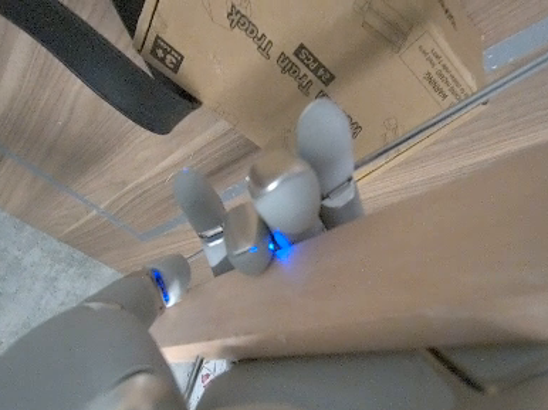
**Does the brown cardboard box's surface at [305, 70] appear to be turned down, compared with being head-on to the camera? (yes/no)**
yes

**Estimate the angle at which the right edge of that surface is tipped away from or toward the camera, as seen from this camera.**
toward by 8°

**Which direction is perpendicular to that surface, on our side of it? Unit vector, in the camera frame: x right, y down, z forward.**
[-0.18, 0.77, -0.61]

